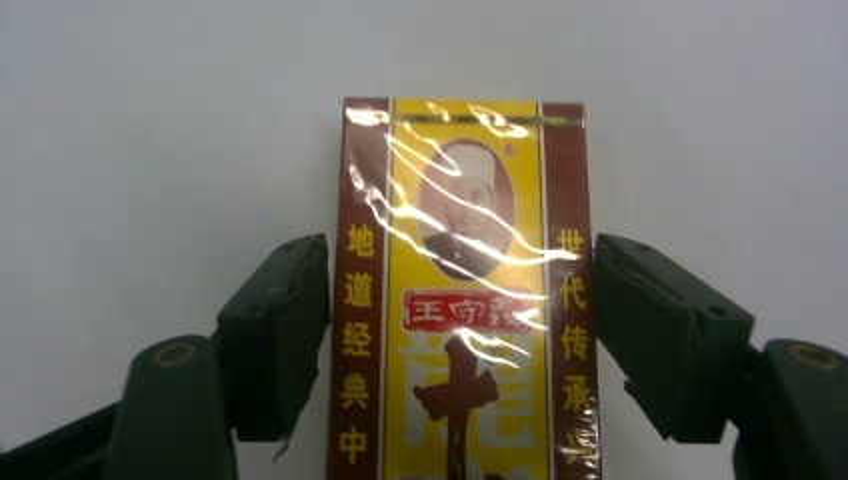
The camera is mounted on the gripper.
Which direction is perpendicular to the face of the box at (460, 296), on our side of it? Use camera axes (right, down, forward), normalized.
x=0.03, y=-0.14, z=-0.99
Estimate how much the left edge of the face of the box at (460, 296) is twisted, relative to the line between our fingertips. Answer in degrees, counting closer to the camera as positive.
1
